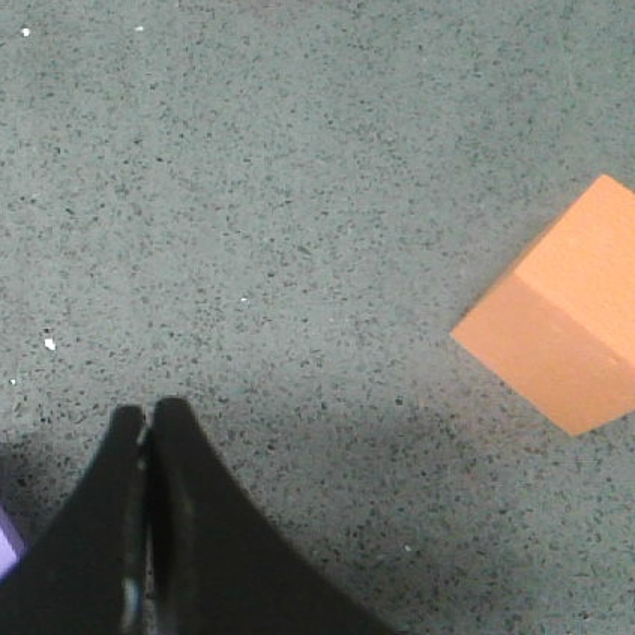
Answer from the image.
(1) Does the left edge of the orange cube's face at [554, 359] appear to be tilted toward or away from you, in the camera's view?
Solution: Away
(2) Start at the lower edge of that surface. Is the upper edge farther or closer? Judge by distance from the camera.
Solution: Closer
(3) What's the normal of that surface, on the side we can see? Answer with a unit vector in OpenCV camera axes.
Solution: (-0.64, 0.65, -0.42)
